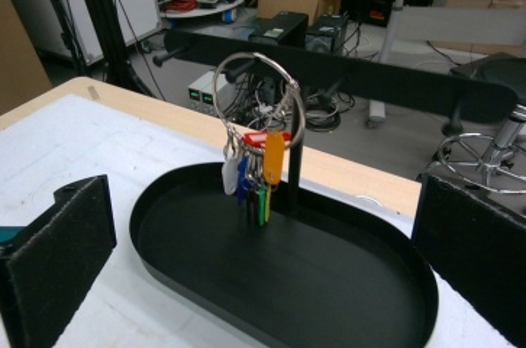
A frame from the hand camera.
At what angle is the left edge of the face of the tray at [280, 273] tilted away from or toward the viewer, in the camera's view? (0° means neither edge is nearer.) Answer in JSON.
{"direction": "toward", "degrees": 4}

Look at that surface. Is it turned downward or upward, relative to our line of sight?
up

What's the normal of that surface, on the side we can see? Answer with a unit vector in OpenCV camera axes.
[0.01, -0.71, -0.70]

